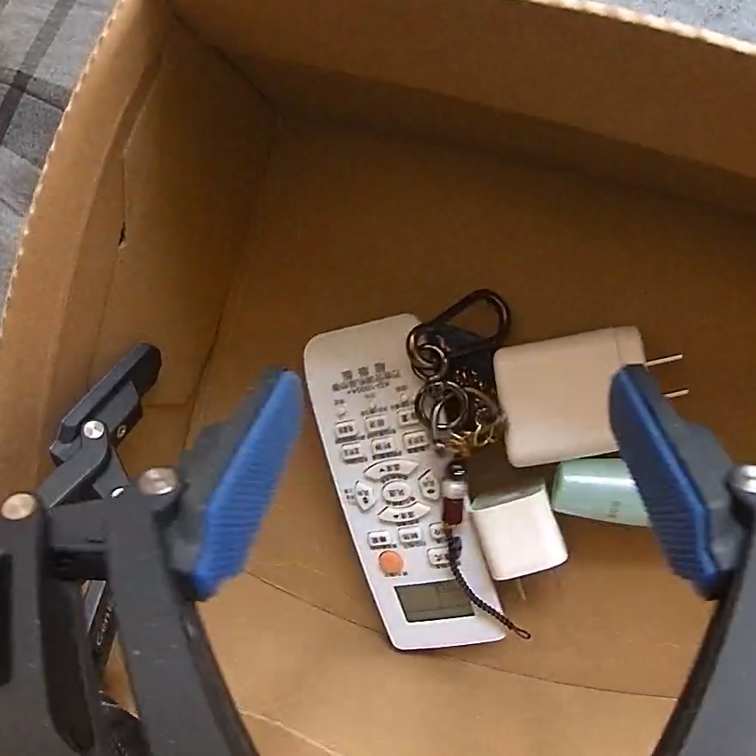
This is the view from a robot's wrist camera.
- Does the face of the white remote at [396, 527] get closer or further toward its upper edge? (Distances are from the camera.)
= closer
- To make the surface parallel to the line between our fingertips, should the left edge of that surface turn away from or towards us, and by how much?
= turn it 6 degrees towards us
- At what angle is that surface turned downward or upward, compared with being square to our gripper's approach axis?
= 22 degrees upward
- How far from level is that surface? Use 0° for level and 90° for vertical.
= 5 degrees
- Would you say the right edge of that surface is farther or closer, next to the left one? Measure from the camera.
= closer
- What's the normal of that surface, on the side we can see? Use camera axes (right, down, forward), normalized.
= (-0.25, 0.14, -0.96)
